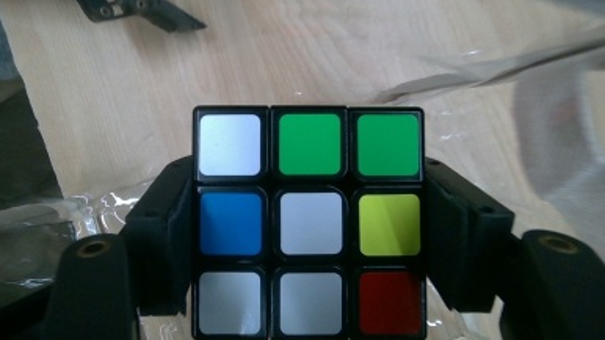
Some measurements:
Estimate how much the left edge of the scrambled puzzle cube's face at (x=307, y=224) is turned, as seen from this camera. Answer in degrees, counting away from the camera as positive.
-7
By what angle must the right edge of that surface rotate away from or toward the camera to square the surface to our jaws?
turn it 1 degree toward the camera
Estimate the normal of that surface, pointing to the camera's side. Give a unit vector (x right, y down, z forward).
x=0.11, y=-0.03, z=-0.99
